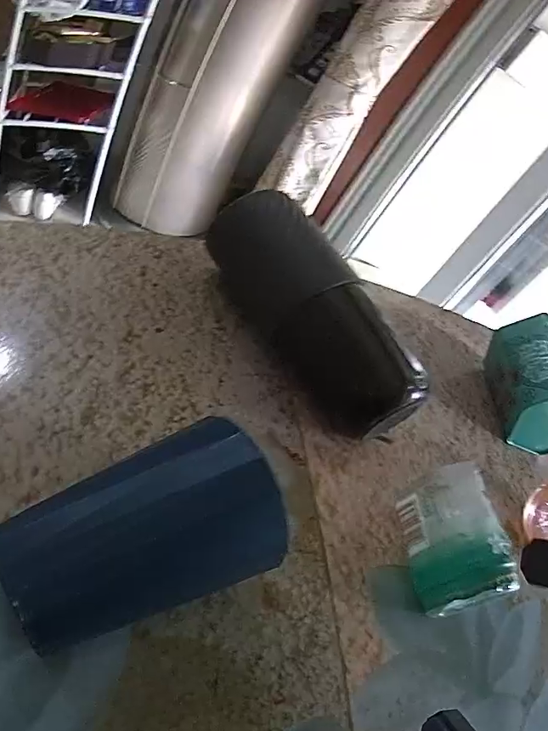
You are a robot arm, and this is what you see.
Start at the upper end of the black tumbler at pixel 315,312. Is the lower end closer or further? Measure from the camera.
closer
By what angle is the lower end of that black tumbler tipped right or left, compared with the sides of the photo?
right by 36°
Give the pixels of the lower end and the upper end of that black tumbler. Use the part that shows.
392,428 and 230,203
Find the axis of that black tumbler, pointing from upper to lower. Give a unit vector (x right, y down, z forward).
[0.52, 0.81, -0.27]
